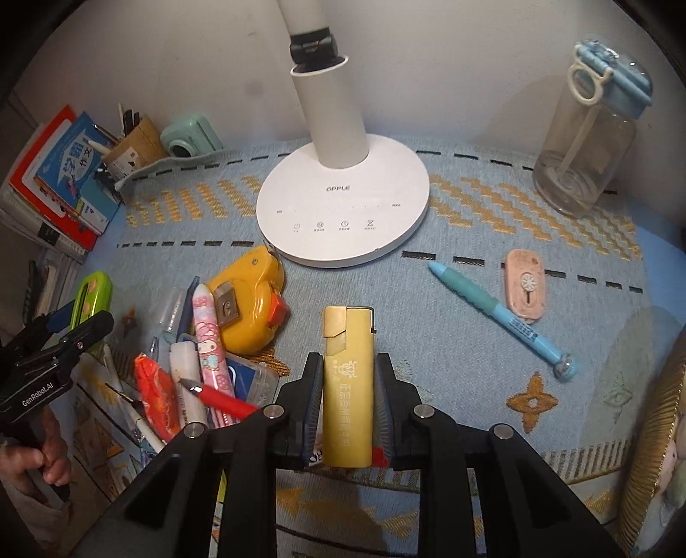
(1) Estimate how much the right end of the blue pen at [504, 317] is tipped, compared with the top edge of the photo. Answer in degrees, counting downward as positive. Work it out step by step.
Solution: Ends: right [574, 375]; left [428, 263]
Result: 38
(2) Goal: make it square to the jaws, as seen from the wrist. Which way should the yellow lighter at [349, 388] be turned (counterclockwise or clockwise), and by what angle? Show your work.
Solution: Ends: upper [351, 306]; lower [347, 468]
Axis, lower to upper (right, down, forward): [0.03, -0.92, 0.38]
Fingers: [0.02, -0.20, 0.98]
Result: turn it 2 degrees CCW
